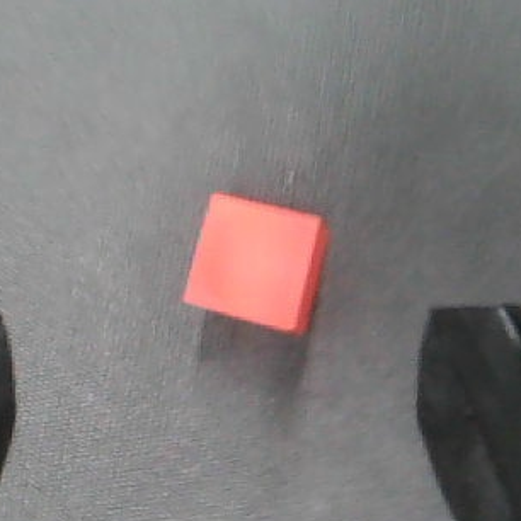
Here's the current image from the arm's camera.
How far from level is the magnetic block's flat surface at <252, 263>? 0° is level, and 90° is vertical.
5°

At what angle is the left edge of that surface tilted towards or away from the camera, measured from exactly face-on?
12° away

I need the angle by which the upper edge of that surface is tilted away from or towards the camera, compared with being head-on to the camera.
7° away

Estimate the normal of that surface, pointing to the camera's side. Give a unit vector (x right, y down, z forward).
(-0.19, -0.12, -0.97)

